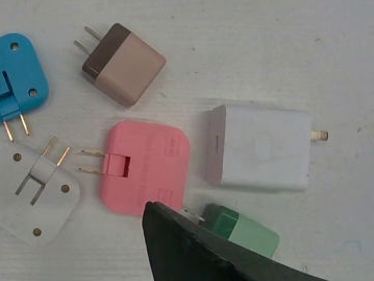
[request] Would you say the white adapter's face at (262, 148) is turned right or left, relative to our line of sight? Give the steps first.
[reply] Normal (right, down, forward): x=0.27, y=-0.07, z=-0.96
Result: right
